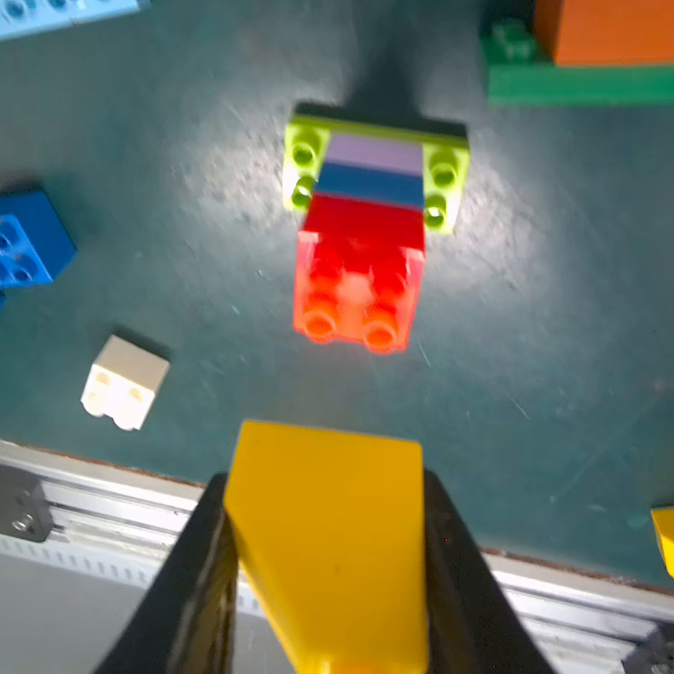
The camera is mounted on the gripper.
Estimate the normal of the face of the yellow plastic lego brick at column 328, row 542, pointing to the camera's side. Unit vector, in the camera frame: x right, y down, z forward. x=0.02, y=-0.52, z=-0.85
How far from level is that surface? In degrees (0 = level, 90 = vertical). 75 deg.
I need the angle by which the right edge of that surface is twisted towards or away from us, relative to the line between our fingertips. Towards us by 1 deg.
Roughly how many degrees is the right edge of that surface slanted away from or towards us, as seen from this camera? Away from us by 1 deg.
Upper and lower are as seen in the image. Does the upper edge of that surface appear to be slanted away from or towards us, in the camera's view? Away from us.
